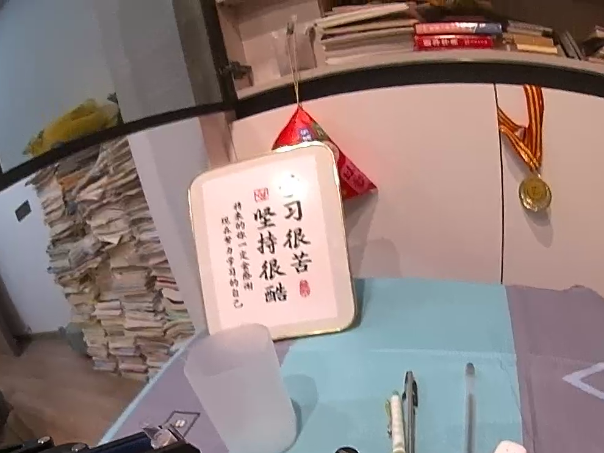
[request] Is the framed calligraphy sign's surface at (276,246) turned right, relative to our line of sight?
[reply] Nope.
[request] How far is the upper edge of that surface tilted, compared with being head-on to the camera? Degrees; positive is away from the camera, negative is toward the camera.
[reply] 7
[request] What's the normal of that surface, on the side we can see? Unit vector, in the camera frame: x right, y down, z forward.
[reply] (-0.21, -0.17, -0.96)
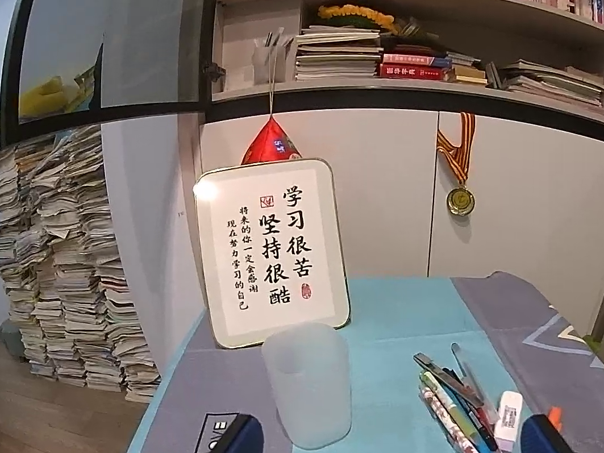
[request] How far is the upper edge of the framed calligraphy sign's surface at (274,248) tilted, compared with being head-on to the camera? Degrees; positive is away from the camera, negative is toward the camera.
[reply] 7
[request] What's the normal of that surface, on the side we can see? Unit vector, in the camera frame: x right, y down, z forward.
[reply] (0.11, -0.18, -0.98)
